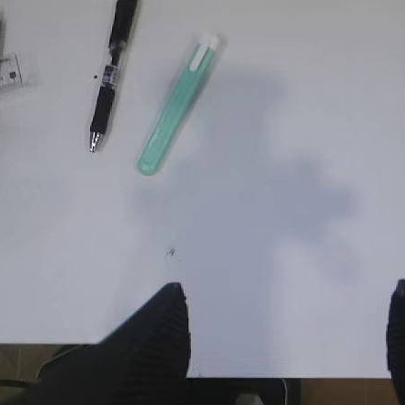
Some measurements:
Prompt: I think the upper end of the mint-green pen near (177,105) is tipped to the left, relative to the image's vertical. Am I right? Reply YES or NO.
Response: NO

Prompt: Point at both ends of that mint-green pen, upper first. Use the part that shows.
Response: (212,34) and (143,174)

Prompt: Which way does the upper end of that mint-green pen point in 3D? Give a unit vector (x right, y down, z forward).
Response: [0.43, -0.90, -0.02]

